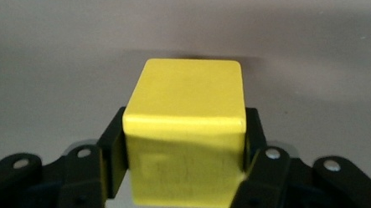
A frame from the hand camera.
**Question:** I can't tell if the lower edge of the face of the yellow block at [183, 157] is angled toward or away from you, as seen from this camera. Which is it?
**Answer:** Away

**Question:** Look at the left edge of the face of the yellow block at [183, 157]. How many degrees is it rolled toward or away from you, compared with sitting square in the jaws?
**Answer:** 2 degrees away

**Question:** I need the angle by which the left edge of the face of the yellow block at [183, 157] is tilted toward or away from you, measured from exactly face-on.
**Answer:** 8 degrees away

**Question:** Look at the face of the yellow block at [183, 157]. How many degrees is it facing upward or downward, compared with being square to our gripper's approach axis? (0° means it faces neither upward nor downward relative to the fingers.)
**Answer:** 9 degrees down

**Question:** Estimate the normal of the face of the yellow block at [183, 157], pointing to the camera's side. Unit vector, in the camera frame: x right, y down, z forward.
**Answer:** (-0.10, 0.53, -0.84)

